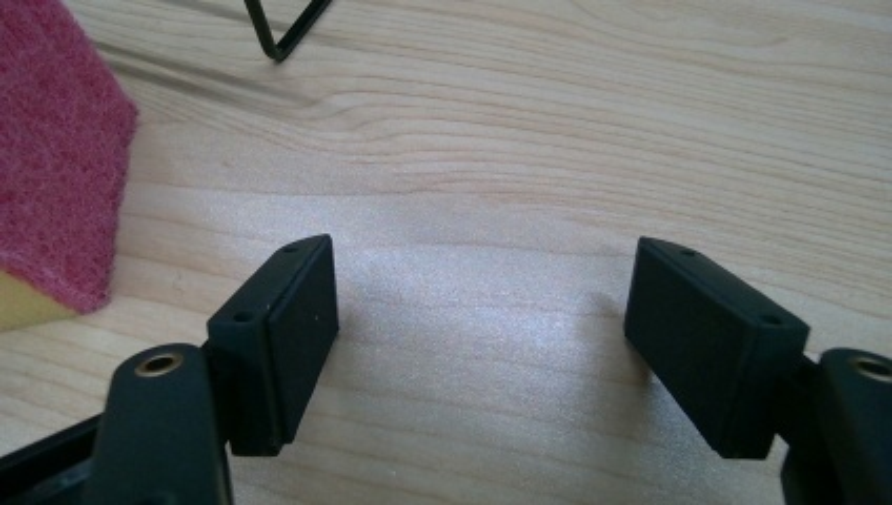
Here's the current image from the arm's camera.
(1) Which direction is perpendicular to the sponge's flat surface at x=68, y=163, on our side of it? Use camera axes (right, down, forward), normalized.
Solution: [0.98, -0.15, 0.11]
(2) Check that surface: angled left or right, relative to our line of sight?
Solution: right
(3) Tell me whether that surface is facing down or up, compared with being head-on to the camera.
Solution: up
